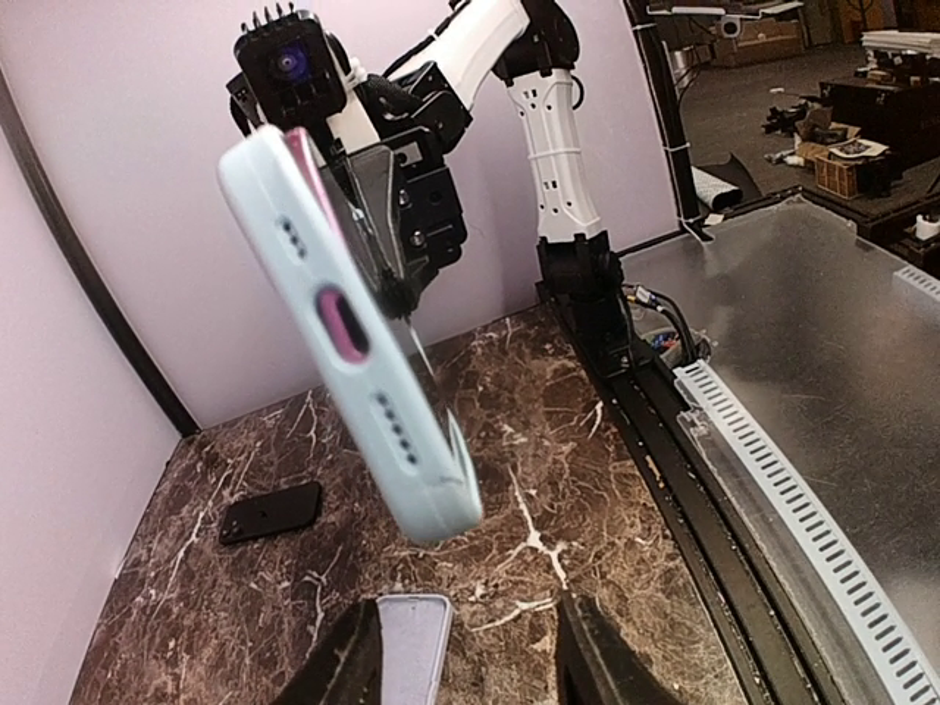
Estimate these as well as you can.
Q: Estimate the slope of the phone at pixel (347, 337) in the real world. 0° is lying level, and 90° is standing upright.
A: 65 deg
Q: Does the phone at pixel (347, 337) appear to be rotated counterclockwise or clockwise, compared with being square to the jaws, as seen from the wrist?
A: CCW
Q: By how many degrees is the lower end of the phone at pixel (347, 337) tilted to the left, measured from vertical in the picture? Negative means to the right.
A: -27
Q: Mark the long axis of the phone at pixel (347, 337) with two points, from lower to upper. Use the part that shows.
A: (454, 537) and (251, 132)
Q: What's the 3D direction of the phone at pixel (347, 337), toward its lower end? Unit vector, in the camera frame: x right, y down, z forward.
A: [0.44, 0.89, 0.09]
